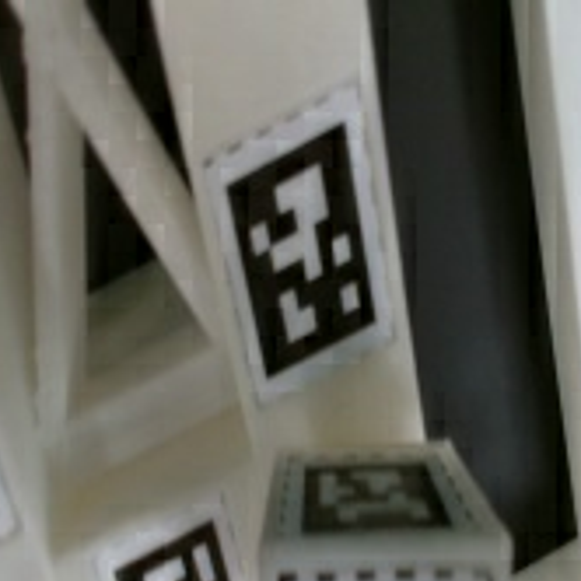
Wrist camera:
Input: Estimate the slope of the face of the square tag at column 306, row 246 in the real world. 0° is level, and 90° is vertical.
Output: 1 deg
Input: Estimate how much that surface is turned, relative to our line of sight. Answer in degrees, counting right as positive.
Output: 0
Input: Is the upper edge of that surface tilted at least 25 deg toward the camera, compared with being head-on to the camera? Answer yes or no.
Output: No
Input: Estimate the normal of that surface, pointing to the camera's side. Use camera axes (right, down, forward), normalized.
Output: x=-0.02, y=0.33, z=-0.94
